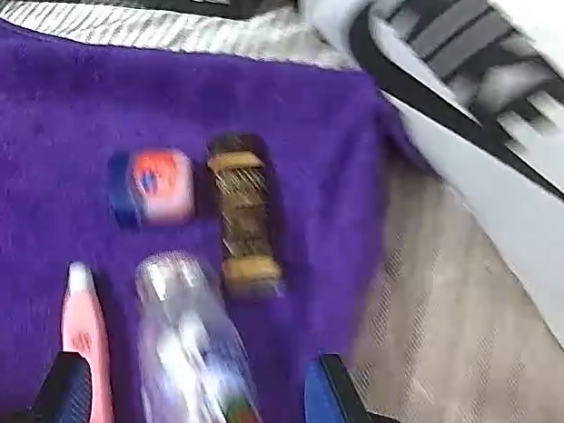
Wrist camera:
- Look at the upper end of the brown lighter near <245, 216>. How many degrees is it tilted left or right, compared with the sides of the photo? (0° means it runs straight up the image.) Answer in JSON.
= {"direction": "left", "degrees": 7}
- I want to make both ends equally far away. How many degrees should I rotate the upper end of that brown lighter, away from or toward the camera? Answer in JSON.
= {"turn": "toward", "degrees": 36}
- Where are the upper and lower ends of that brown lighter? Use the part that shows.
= <235, 132> and <255, 299>
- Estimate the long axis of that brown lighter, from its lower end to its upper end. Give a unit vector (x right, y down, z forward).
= x=-0.14, y=-0.81, z=0.58
